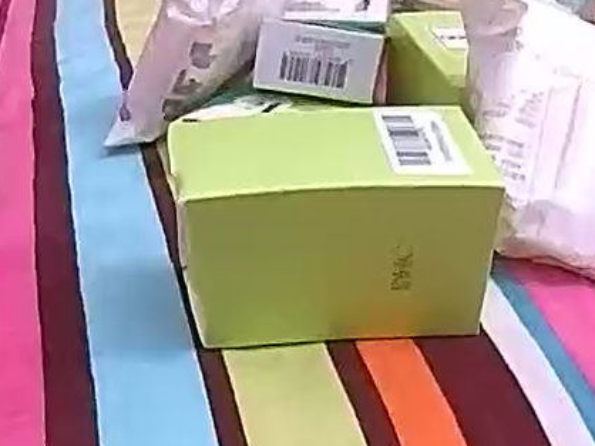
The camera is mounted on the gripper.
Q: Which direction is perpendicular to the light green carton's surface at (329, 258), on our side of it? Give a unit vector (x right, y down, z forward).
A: (0.10, 0.53, -0.84)
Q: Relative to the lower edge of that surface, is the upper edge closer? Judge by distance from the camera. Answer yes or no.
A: yes
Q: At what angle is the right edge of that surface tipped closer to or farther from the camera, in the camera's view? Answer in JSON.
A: {"direction": "farther", "degrees": 8}
